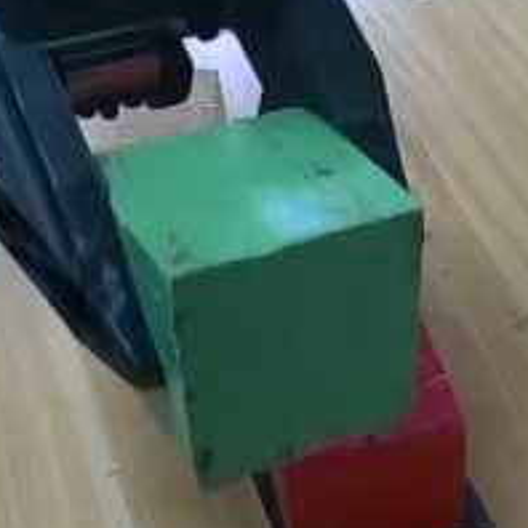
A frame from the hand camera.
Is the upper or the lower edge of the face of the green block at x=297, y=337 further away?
Lower.
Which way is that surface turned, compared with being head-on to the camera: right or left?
Right.
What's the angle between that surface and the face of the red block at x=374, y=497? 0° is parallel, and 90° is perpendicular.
12°.
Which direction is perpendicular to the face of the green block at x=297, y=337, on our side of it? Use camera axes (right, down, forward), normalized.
(0.35, 0.44, -0.83)
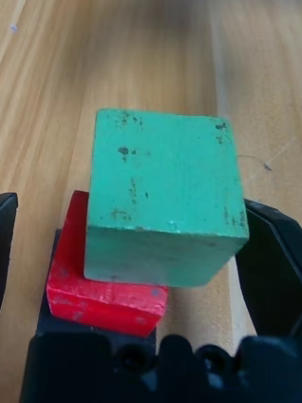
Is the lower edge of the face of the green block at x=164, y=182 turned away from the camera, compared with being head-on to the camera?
Nope.
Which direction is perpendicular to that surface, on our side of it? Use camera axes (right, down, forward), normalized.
(0.13, -0.50, -0.86)
